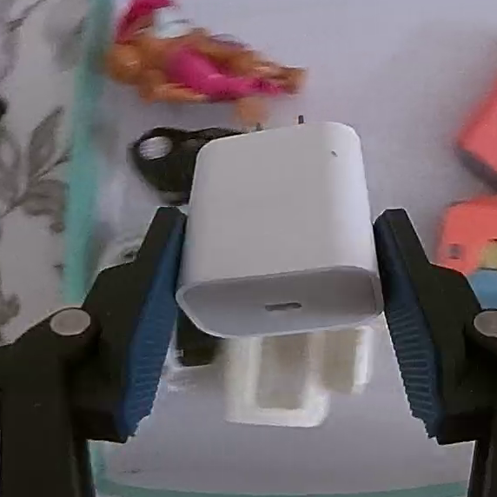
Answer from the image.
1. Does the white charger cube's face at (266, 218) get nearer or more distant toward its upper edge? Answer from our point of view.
More distant
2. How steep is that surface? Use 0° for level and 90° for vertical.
12 deg
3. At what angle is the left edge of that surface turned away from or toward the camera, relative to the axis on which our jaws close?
Away by 8 deg
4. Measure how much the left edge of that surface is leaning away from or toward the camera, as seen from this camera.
Away by 9 deg
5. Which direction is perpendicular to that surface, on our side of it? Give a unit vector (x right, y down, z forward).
[-0.18, -0.33, -0.93]
